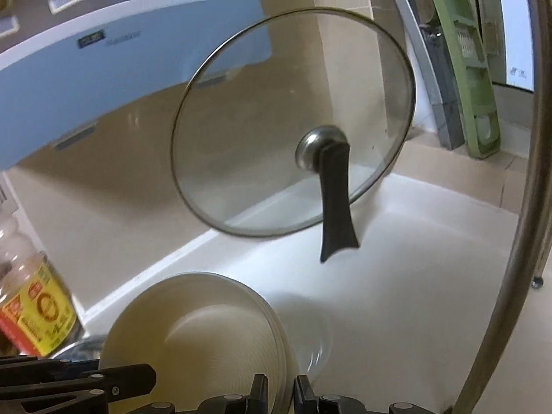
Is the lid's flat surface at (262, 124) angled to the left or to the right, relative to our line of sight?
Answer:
to the right
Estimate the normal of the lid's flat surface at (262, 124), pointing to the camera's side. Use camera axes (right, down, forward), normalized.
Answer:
(0.64, 0.20, -0.74)
